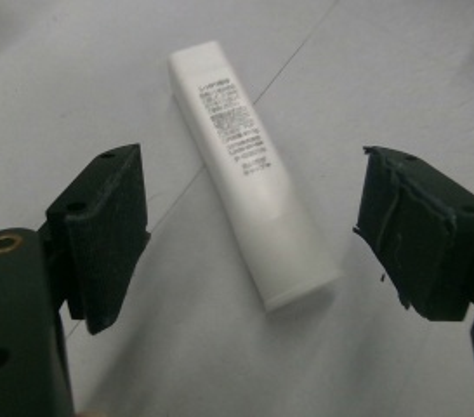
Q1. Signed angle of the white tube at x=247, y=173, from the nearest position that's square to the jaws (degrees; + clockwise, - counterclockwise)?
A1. -27

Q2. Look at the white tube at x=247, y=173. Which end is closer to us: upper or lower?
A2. lower

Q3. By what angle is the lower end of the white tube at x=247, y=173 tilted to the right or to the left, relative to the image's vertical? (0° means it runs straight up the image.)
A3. right by 25°

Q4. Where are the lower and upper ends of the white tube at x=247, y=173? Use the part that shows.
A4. x=303, y=295 and x=188, y=46

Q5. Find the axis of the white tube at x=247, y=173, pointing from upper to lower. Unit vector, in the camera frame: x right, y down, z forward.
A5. x=0.38, y=0.88, z=-0.29

